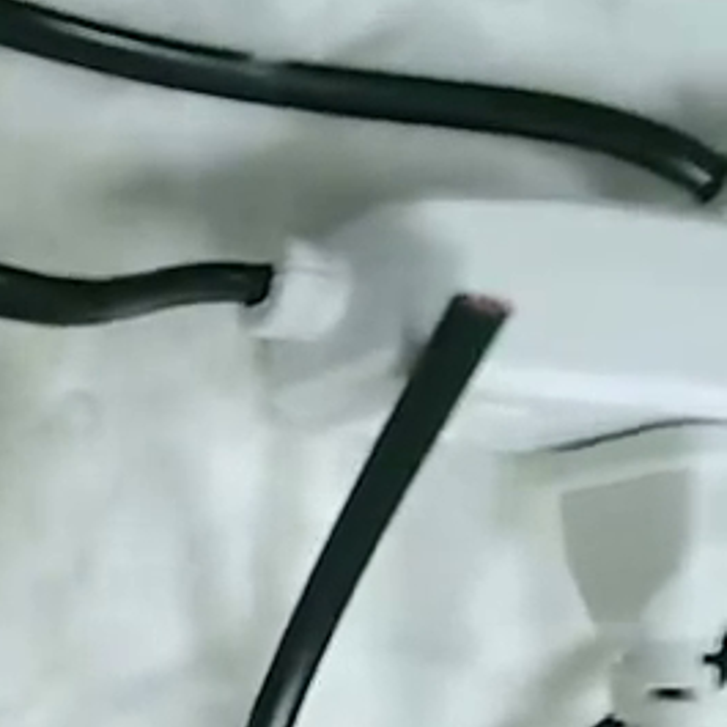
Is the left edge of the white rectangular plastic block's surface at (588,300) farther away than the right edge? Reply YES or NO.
NO
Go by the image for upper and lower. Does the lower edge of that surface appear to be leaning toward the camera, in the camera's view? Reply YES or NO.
YES
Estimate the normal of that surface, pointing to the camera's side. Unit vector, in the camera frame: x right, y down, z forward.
(0.43, -0.22, -0.87)
